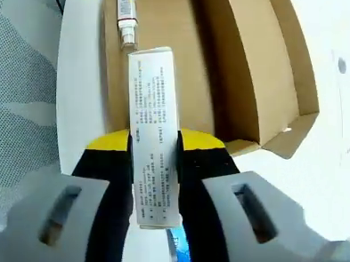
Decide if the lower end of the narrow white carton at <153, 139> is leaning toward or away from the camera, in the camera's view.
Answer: Away.
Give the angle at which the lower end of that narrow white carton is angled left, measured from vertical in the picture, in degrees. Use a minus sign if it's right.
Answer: -2
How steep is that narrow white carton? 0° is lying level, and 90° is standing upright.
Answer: 1°.
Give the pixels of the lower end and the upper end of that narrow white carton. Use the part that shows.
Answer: <156, 228> and <151, 47>
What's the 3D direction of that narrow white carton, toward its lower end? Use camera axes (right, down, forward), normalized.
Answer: x=0.04, y=1.00, z=0.09
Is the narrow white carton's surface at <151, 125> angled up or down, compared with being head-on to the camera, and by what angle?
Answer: Down by 3°.
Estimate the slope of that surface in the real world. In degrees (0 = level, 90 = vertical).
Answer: 5°.
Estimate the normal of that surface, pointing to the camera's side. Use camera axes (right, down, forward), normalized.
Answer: x=0.00, y=0.09, z=-1.00
